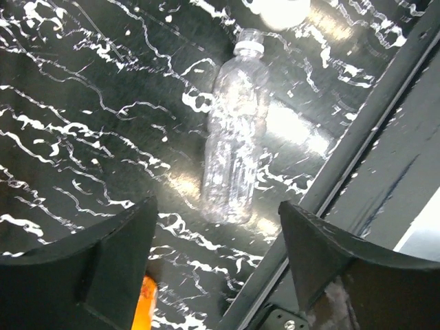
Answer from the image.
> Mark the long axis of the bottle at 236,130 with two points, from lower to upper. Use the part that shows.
224,224 and 250,28
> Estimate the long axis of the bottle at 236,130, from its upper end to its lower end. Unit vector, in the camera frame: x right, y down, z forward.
[-0.13, 0.99, -0.01]
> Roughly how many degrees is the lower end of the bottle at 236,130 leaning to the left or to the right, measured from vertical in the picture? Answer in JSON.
{"direction": "left", "degrees": 8}
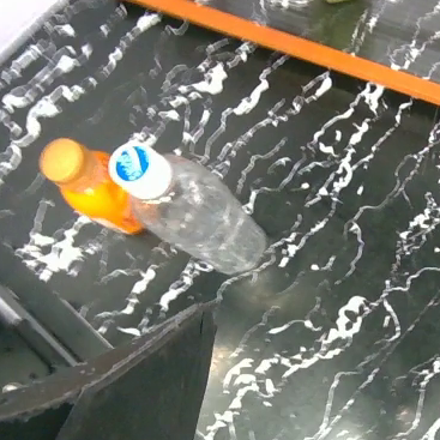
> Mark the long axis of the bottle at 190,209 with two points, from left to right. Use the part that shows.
115,150 and 257,263
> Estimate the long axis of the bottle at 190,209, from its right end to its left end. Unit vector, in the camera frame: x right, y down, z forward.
[-0.45, -0.40, -0.80]
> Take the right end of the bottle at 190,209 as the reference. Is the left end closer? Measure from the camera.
Yep.
